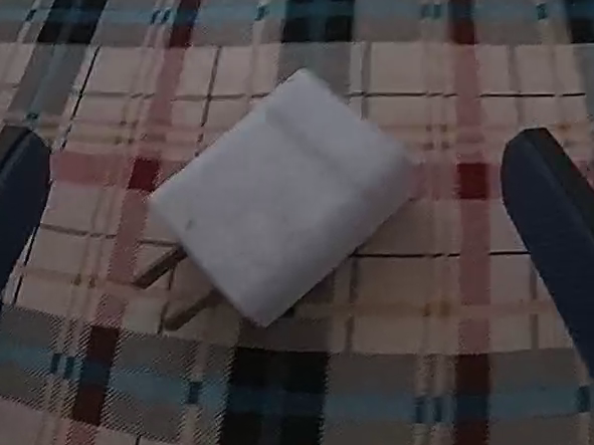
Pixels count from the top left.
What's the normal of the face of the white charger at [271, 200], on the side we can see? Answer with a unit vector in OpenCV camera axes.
(-0.14, -0.31, -0.94)
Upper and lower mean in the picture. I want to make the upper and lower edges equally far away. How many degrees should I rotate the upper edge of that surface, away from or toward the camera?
turn it toward the camera by 20°
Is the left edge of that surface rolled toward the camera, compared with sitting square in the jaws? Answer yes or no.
no
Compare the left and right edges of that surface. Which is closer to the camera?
the right edge
